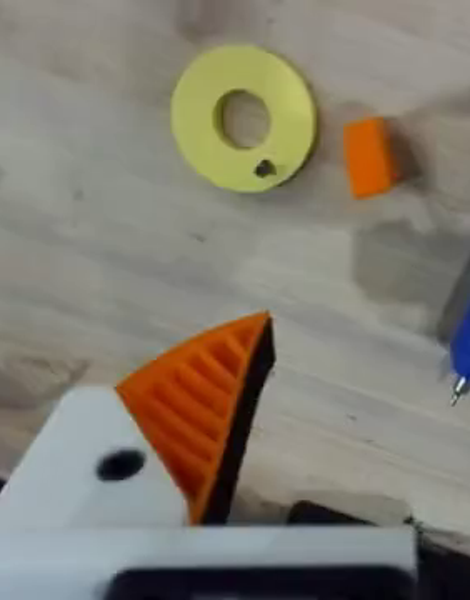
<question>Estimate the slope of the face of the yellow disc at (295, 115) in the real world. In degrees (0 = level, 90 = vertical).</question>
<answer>1 deg</answer>
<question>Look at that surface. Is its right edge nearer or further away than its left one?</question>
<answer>nearer</answer>
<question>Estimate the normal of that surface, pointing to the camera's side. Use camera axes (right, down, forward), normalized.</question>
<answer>[-0.30, 0.28, -0.91]</answer>
